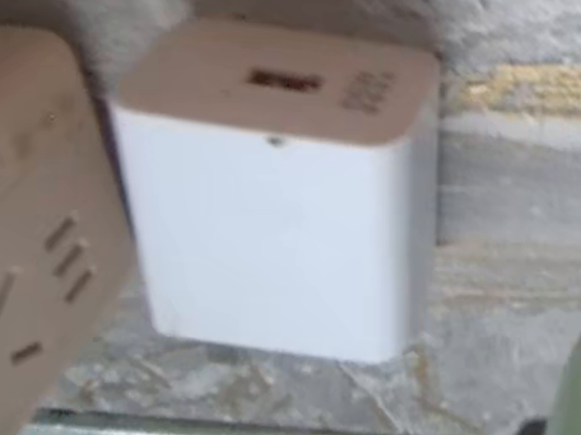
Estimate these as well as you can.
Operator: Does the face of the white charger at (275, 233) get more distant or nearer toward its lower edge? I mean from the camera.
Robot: more distant
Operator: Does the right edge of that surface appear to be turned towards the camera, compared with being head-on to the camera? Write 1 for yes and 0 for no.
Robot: 1
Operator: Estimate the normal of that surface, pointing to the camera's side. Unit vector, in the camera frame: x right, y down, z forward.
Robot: x=-0.37, y=0.63, z=-0.68
